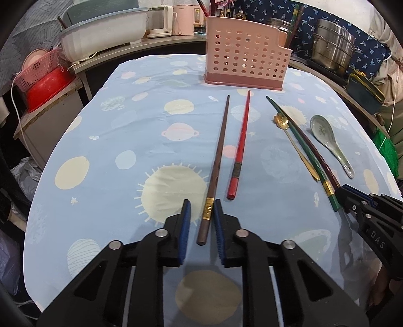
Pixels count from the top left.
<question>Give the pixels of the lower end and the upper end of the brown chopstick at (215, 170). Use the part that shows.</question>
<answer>(200, 245) and (228, 95)</answer>
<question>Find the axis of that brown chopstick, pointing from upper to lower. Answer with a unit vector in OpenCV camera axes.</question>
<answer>x=-0.20, y=0.75, z=-0.63</answer>
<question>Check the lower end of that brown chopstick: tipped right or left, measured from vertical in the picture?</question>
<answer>Left.</answer>
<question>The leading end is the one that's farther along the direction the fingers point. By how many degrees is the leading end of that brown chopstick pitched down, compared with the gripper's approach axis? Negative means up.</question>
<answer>-35</answer>
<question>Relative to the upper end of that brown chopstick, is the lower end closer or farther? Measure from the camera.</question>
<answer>Closer.</answer>
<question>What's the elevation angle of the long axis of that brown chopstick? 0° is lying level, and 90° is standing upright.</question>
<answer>1 degree.</answer>
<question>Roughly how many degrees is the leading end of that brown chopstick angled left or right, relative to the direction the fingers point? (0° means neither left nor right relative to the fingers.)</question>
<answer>14 degrees right.</answer>
